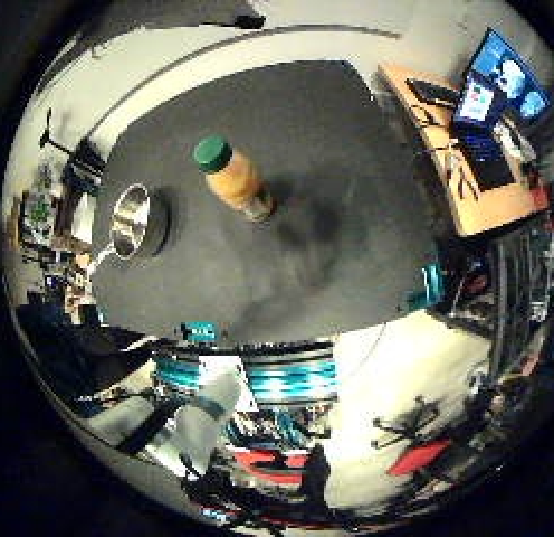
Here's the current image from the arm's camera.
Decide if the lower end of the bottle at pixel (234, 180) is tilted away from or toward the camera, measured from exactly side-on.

away from the camera

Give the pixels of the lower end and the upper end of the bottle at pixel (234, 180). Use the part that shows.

(268, 216) and (200, 141)

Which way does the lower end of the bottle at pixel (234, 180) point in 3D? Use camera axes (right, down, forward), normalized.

x=0.31, y=0.09, z=0.94

